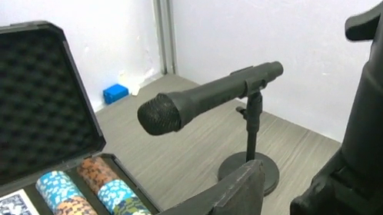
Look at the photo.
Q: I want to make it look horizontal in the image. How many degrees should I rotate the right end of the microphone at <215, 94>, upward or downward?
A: turn it downward by 22 degrees
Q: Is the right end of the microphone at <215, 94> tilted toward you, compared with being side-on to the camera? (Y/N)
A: N
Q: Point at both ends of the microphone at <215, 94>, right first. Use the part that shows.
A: <282, 66> and <141, 124>
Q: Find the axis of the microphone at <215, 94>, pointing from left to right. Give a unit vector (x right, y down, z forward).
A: (0.75, -0.35, 0.56)
